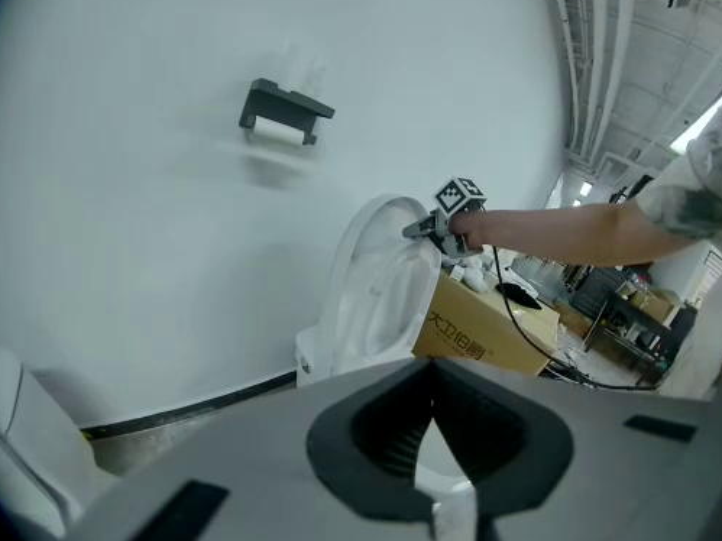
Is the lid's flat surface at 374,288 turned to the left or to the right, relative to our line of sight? to the right
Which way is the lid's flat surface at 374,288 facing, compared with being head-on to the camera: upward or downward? downward
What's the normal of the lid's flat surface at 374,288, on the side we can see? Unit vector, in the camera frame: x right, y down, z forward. [0.61, 0.39, -0.69]
